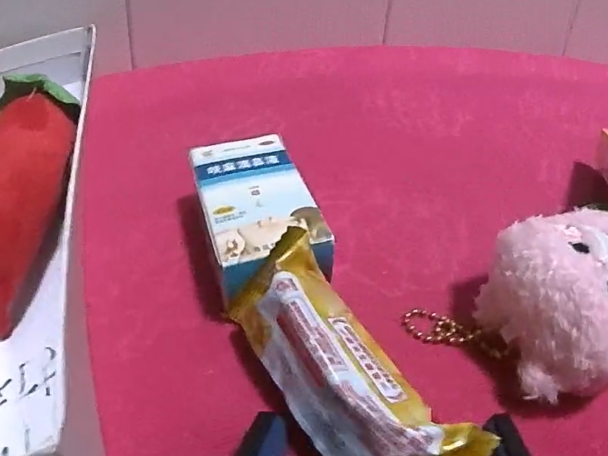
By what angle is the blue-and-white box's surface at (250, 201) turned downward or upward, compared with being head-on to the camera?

up by 51°

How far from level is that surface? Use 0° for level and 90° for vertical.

2°

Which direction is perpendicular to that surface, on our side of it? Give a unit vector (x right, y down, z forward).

(0.03, -0.73, -0.68)

